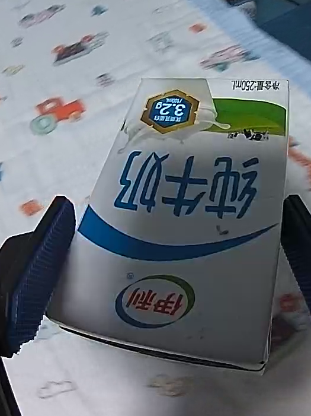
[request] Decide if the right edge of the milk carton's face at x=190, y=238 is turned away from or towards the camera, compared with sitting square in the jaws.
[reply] towards the camera
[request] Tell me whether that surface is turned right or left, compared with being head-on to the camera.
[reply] left
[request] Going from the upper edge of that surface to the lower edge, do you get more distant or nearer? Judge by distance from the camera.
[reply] nearer
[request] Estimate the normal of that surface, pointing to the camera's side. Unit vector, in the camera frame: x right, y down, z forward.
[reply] (-0.22, -0.51, -0.83)
